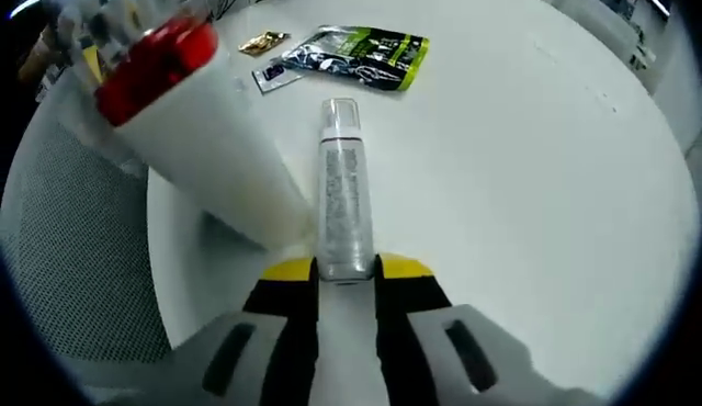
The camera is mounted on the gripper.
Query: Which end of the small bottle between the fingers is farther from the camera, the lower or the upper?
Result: The upper end
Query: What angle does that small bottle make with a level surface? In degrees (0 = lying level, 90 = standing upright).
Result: 2°
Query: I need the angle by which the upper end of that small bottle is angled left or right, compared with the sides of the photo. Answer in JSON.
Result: {"direction": "left", "degrees": 3}
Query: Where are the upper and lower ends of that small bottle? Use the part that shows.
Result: [338, 99] and [348, 280]
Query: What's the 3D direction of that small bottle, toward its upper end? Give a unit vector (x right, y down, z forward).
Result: [-0.06, -0.90, 0.43]
